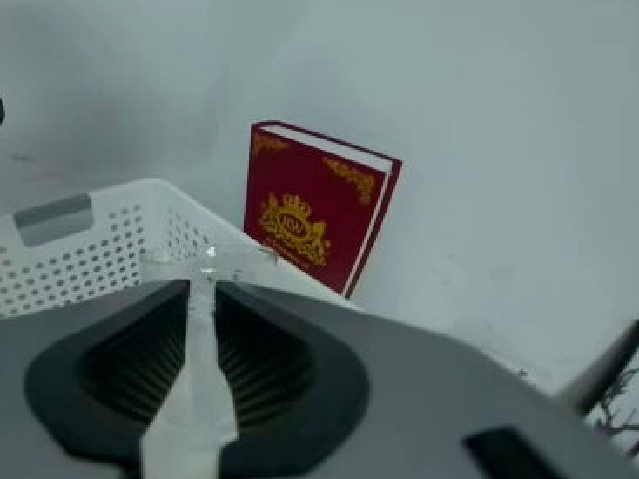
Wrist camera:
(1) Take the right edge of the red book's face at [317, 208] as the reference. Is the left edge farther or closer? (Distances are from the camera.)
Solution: farther
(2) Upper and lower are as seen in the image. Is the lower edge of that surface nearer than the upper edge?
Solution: no
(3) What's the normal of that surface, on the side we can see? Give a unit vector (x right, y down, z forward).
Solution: x=-0.54, y=0.41, z=-0.73
